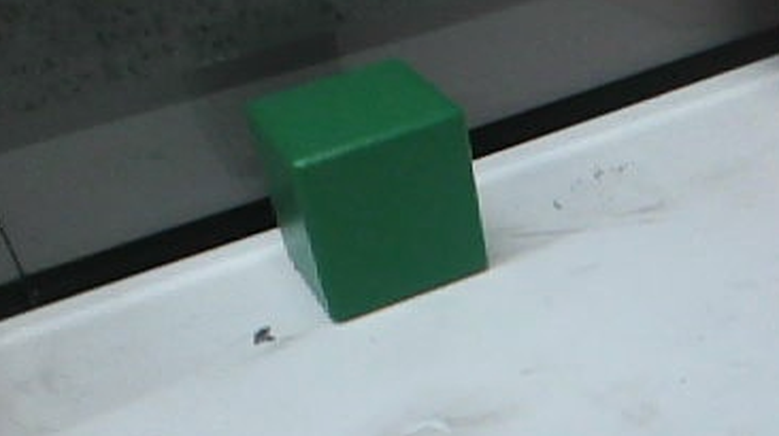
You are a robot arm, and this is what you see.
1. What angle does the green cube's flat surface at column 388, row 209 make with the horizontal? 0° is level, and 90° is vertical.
89 degrees.
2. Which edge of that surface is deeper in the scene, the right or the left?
Right.
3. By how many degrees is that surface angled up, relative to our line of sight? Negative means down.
-23
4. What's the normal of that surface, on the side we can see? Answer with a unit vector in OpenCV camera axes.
x=0.31, y=0.38, z=-0.87
